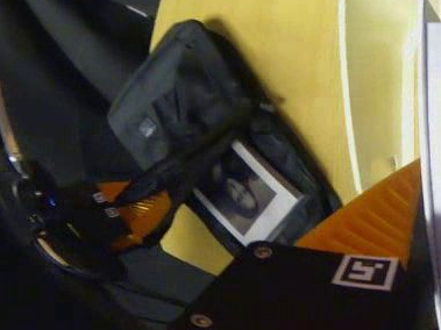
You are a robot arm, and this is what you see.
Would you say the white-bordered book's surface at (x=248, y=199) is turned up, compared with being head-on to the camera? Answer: No.
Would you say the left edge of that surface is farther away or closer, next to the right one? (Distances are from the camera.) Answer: Farther away.
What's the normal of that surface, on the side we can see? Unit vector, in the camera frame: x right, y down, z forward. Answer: [-0.71, 0.19, -0.68]
